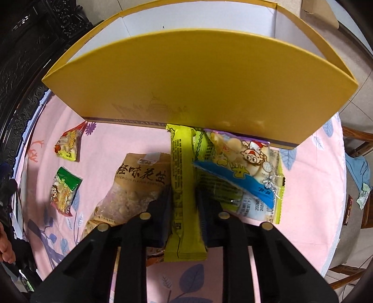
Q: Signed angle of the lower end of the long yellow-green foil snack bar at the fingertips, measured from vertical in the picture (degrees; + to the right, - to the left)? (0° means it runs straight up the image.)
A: -1
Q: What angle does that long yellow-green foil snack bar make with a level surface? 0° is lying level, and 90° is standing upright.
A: 9 degrees.
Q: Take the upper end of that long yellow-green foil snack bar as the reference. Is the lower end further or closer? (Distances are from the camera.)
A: Closer.
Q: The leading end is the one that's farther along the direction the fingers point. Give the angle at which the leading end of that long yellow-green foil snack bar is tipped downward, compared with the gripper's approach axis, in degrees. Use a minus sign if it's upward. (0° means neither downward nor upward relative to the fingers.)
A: -45
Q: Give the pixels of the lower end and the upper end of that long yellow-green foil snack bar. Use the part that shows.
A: x=184, y=262 and x=186, y=124
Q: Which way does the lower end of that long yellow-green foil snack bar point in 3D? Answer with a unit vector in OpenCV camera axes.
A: (-0.01, 0.86, -0.51)
